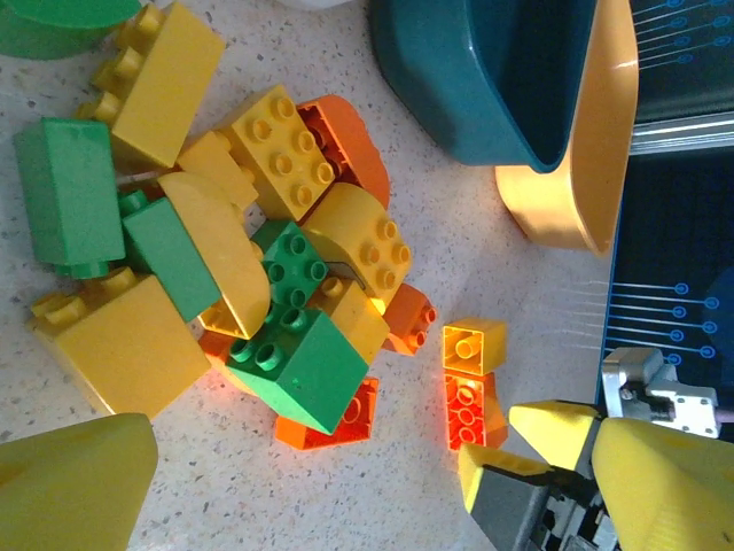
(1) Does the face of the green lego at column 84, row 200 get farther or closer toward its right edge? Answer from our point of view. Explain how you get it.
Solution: Normal (right, down, forward): (0.71, 0.08, -0.69)
Result: Farther.
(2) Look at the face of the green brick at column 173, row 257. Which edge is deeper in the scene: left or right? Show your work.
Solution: Normal (right, down, forward): (0.74, 0.06, -0.67)
Result: Right.
